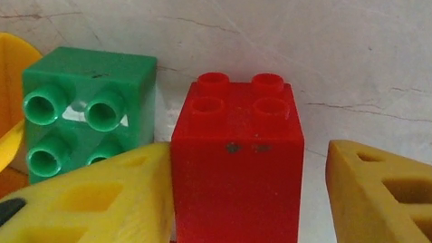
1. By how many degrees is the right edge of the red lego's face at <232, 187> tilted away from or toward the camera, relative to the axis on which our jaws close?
1° toward the camera
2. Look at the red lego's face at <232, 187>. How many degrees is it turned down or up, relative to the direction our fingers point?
12° up
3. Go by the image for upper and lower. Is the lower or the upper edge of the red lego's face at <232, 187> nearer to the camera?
the upper edge
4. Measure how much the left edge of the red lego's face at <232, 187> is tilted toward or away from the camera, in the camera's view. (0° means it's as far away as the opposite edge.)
4° away from the camera
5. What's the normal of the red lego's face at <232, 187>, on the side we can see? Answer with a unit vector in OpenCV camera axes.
(-0.10, 0.48, -0.87)
